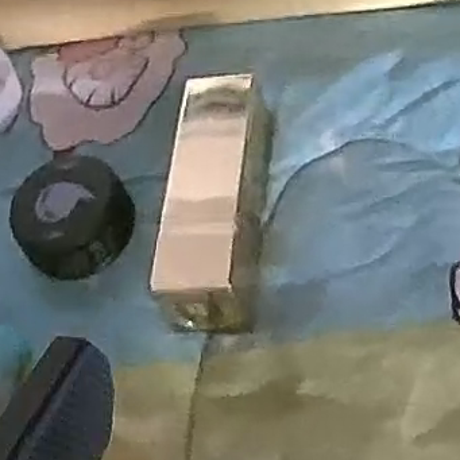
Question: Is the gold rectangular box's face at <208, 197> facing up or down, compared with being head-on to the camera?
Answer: up

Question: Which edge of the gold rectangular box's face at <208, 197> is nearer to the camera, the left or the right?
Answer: the right edge

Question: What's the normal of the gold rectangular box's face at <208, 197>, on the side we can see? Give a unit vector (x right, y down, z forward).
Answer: [-0.24, -0.55, -0.80]

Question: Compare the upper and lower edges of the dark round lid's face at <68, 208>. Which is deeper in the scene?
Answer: the upper edge

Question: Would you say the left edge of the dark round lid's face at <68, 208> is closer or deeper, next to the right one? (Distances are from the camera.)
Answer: deeper

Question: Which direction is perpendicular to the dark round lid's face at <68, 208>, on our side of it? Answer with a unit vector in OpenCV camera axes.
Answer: [-0.23, -0.54, -0.81]

